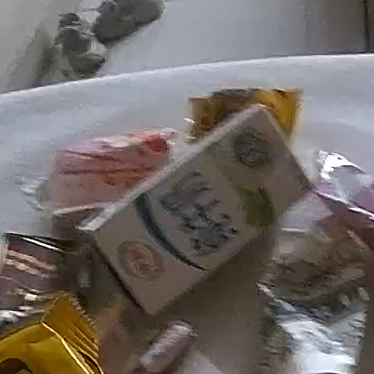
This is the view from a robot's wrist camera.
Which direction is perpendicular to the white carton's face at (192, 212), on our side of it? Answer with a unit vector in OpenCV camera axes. [0.31, -0.07, -0.95]
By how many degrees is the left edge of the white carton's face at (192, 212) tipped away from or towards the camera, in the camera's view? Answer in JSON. {"direction": "towards", "degrees": 19}
